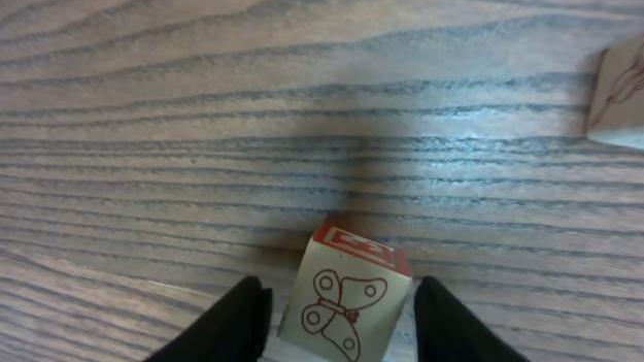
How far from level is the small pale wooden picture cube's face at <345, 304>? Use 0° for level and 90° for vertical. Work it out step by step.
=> Normal (right, down, forward): (-0.12, -0.03, -0.99)
Up: (-0.16, 0.03, -0.99)
Result: 4 degrees
